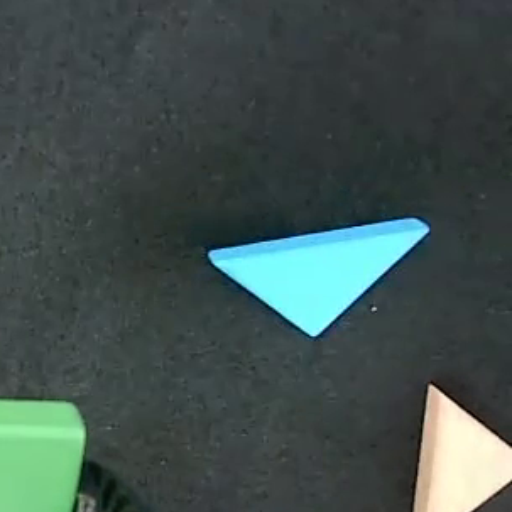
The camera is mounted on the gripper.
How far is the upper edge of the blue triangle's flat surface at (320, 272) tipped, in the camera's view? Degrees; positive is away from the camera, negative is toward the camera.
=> -19
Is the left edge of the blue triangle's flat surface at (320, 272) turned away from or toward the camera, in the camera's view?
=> toward
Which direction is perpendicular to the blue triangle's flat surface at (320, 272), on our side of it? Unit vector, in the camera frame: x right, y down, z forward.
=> (0.29, 0.29, -0.91)
